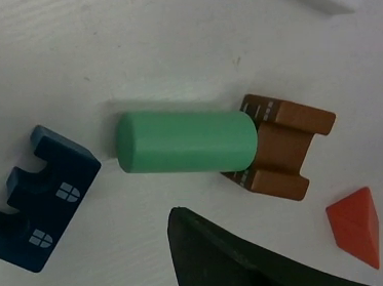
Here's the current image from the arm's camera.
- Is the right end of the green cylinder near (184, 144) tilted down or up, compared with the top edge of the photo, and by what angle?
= up by 1 degree
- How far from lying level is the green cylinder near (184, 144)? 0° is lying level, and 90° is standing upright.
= 0 degrees
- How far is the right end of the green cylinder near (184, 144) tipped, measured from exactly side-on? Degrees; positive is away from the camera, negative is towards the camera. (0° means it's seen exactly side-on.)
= 25
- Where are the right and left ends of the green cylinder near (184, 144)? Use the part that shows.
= (257, 142) and (117, 145)
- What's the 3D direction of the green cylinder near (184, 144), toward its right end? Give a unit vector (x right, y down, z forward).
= x=0.90, y=-0.01, z=0.43
